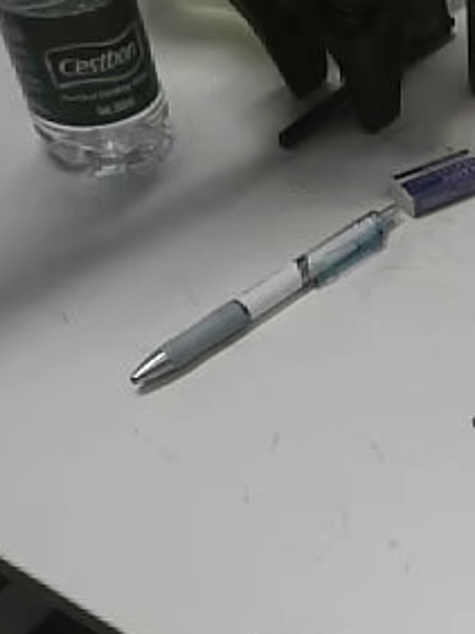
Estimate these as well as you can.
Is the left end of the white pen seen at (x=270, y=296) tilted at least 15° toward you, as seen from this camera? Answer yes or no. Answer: Yes
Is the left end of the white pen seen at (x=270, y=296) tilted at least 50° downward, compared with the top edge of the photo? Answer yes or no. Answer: No
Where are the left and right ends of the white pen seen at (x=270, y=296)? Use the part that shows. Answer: (x=132, y=381) and (x=401, y=214)
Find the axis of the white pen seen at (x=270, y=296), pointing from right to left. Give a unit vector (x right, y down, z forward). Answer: [-0.76, 0.52, -0.39]
